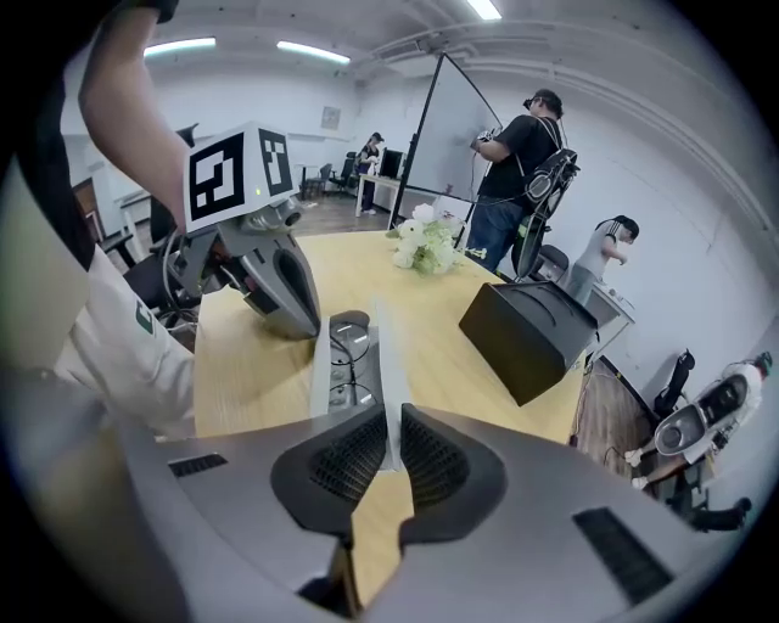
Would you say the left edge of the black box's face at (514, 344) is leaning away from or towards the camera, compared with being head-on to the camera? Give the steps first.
Normal (right, down, forward): x=-0.89, y=0.11, z=-0.44
Result: Away.
